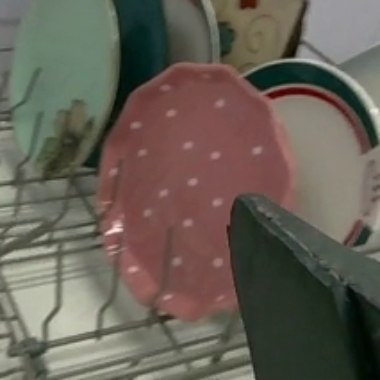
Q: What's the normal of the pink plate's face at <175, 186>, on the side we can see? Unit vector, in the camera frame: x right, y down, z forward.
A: [-0.63, -0.06, -0.77]
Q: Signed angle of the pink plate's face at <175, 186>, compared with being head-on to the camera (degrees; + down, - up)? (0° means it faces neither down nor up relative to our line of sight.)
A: -5
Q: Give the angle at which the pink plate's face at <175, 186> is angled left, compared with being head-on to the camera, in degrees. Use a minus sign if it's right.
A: 40
